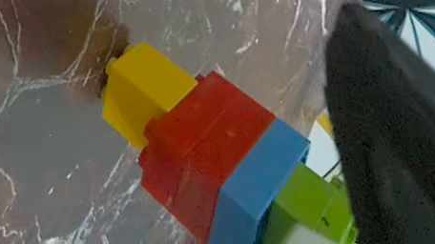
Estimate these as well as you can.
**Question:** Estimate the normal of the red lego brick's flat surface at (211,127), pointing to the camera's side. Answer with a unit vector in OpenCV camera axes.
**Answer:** [0.20, -0.72, -0.66]

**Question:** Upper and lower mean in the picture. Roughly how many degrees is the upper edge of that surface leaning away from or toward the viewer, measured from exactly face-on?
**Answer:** 47 degrees away

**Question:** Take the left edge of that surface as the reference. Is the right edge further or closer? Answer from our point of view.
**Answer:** further

